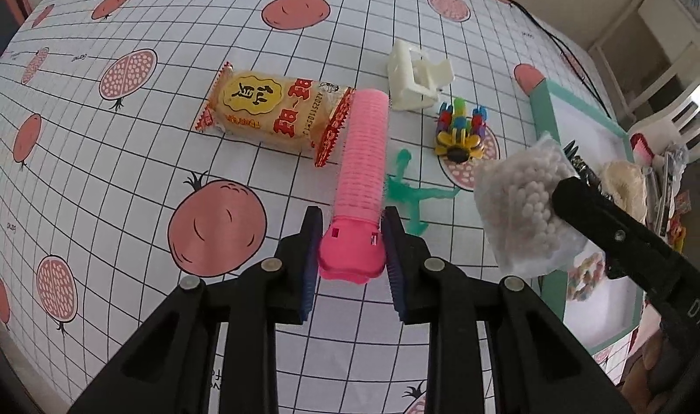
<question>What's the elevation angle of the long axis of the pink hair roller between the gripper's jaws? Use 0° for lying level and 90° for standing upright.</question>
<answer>11 deg</answer>
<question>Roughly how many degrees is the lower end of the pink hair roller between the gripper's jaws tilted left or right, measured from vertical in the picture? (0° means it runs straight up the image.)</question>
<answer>7 deg left</answer>
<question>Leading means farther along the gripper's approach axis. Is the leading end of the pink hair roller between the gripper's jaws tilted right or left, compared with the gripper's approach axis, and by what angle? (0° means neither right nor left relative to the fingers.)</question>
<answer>10 deg right</answer>
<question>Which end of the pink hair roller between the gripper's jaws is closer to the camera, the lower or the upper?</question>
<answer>The lower end</answer>
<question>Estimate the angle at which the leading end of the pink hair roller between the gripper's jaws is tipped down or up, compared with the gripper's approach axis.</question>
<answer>37 deg up</answer>
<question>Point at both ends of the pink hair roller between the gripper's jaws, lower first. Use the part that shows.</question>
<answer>[348, 282] and [372, 89]</answer>
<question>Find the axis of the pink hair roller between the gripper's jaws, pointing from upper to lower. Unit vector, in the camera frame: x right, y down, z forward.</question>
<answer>[-0.13, 0.90, -0.42]</answer>
